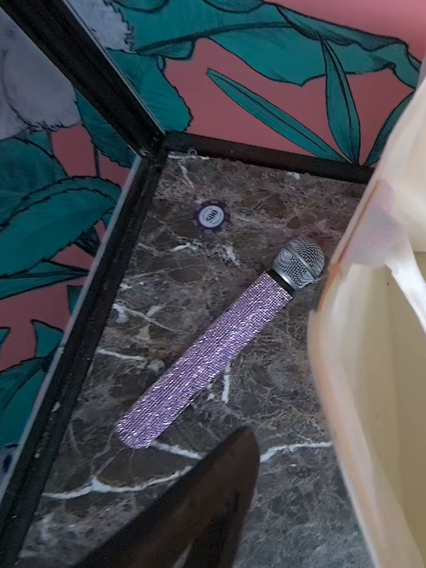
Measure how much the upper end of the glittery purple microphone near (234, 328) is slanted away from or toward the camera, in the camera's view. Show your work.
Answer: Ends: upper (317, 244); lower (123, 442)
Axis, lower to upper (right, down, forward): [0.69, -0.71, -0.09]
Result: 8 deg toward the camera.
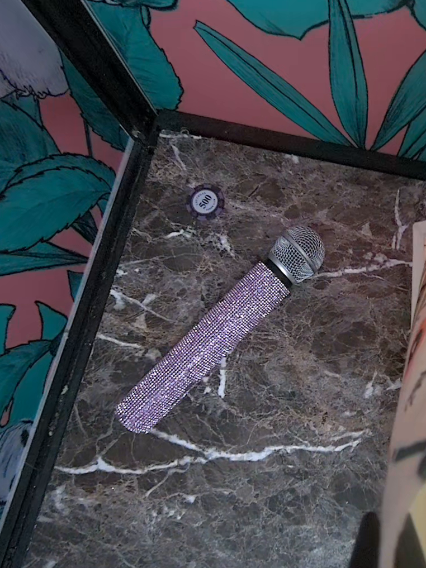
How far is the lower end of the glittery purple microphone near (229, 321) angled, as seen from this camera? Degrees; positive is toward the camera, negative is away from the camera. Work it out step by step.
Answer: Ends: lower (126, 427); upper (315, 232)
Axis, upper to lower (right, down, forward): [-0.69, 0.72, 0.07]
Result: -7
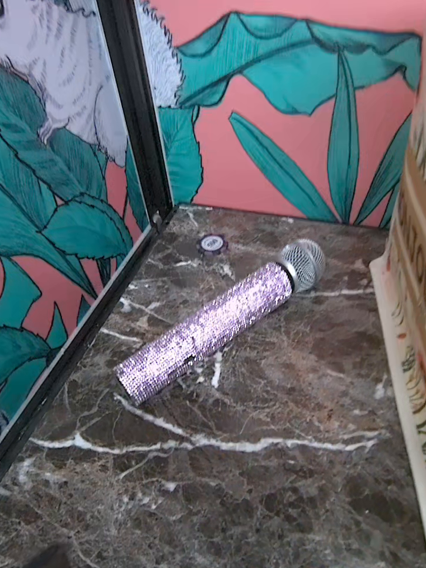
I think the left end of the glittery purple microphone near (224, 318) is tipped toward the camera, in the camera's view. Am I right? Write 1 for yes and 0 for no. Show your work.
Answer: Ends: left (126, 390); right (320, 249)
Axis, right to left (right, down, forward): [-0.78, 0.49, -0.38]
Result: 1
